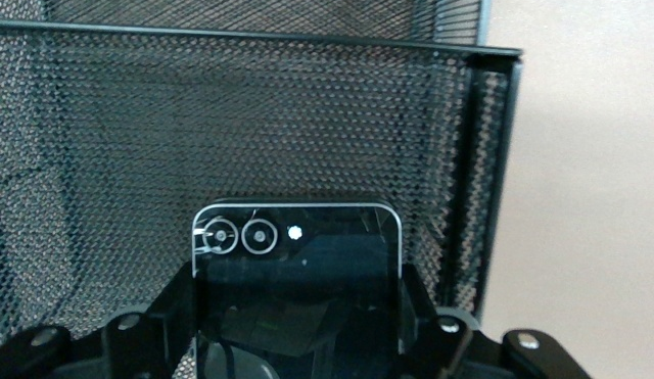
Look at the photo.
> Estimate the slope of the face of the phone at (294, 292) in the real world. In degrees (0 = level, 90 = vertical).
9°
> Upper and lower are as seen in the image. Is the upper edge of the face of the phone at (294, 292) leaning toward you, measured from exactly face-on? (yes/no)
yes
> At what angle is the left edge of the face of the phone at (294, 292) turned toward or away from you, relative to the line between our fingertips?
2° toward
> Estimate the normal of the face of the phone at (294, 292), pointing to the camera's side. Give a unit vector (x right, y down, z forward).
x=0.03, y=0.20, z=-0.98
